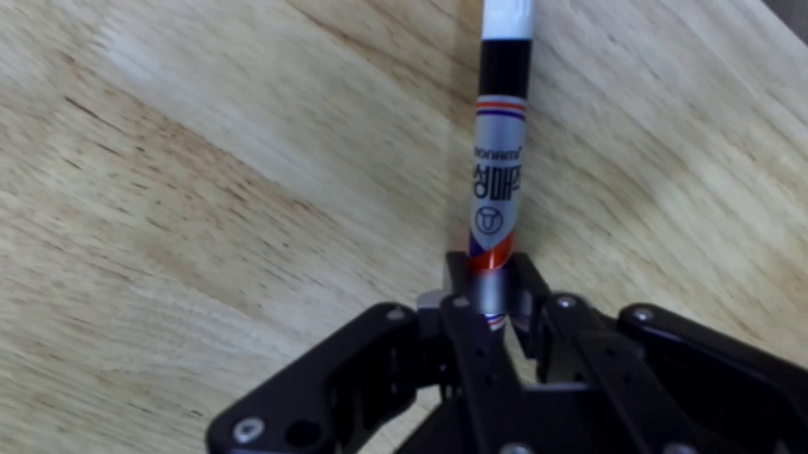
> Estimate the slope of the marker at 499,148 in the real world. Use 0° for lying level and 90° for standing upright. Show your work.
Ends: upper 511,0; lower 488,280
Axis, lower to upper (right, down, forward): (0.02, -0.96, -0.29)
Up: (0.06, 0.33, -0.94)
Result: 2 degrees
